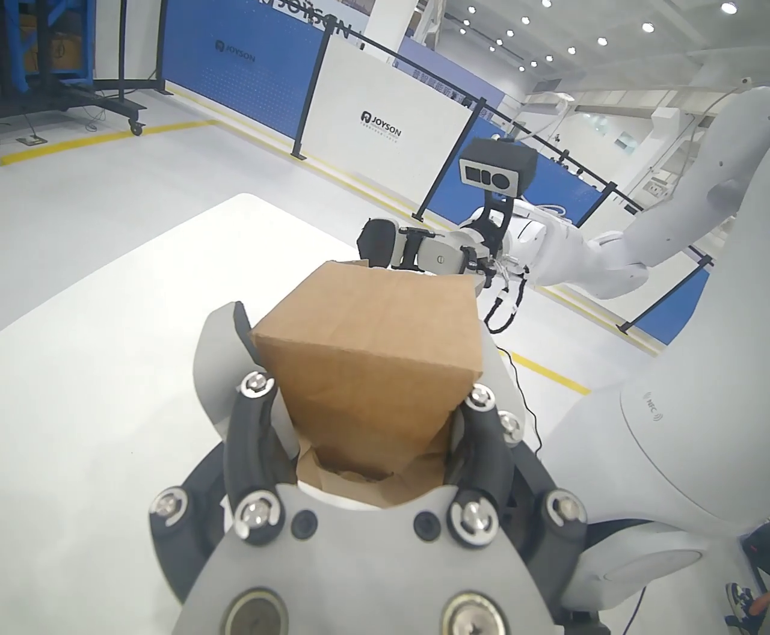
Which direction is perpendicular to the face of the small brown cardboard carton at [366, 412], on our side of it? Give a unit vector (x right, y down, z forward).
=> (-0.14, 0.54, -0.83)
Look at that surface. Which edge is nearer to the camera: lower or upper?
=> the upper edge
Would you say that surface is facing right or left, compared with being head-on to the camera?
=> left
